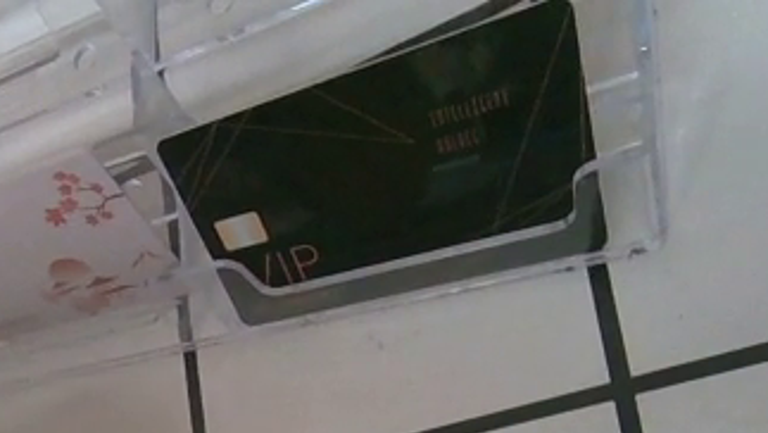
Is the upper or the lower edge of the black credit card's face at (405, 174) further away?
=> lower
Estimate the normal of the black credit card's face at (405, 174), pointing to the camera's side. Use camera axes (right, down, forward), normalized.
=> [-0.06, 0.59, -0.80]
